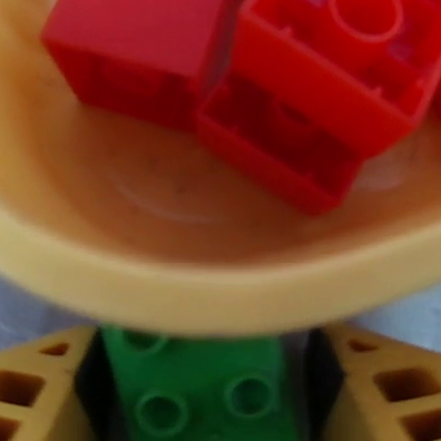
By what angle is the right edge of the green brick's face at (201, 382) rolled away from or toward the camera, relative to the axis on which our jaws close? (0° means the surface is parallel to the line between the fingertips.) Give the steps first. Normal (right, down, forward): (0.03, -0.13, -0.99)
Line between the fingertips: (1.00, 0.00, 0.03)
Result: 0°.
